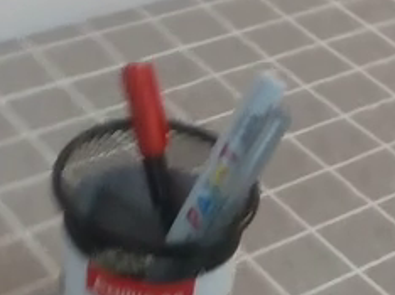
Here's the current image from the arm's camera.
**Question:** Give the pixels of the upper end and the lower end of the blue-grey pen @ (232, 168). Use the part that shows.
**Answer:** (283, 81) and (183, 251)

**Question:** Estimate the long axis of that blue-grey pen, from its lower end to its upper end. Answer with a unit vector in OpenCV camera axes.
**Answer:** [0.49, -0.86, -0.09]

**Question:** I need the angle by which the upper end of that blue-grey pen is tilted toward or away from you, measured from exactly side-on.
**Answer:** toward me by 5°

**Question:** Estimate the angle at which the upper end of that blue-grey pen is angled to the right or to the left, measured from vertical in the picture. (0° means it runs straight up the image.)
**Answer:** to the right by 30°

